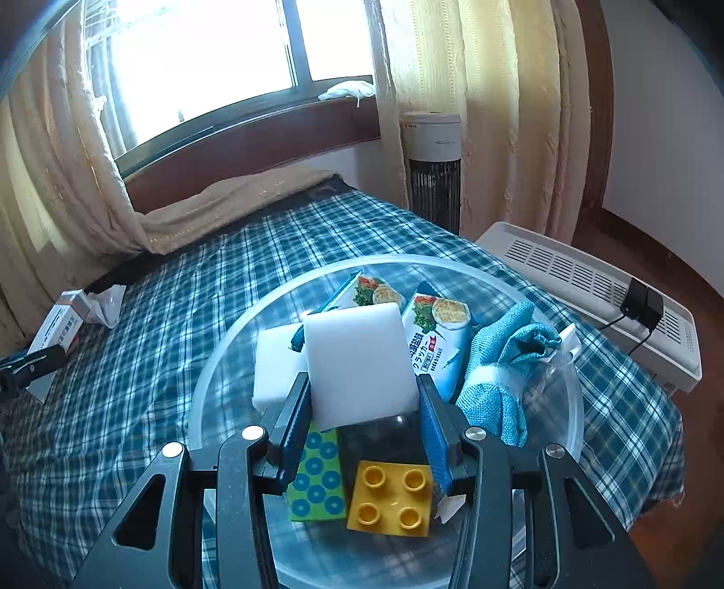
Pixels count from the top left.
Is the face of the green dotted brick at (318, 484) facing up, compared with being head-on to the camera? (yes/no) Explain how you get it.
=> Normal (right, down, forward): x=-0.15, y=-0.73, z=-0.67
Result: yes
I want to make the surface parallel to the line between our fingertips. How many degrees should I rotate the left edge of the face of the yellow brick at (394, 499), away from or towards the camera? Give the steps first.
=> Normal (right, down, forward): x=-0.17, y=-0.69, z=-0.70
Line between the fingertips: x=1.00, y=0.00, z=0.00
Result: turn it towards the camera by 10°
